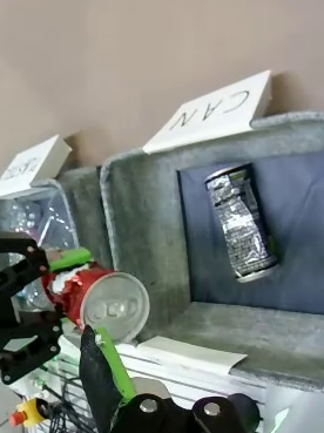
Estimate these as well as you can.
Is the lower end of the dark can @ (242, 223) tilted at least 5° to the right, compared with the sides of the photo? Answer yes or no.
yes
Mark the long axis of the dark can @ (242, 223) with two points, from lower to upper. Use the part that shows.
(258, 278) and (223, 169)
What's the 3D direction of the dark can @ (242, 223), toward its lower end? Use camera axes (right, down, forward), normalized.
x=0.33, y=0.94, z=-0.07
